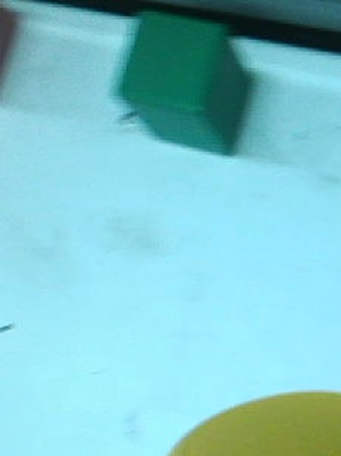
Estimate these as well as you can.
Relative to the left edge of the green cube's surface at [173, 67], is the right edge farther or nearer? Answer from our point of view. nearer
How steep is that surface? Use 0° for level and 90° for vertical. 2 deg
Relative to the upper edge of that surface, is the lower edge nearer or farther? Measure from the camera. nearer
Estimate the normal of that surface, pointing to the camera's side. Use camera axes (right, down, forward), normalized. (-0.33, -0.30, -0.89)
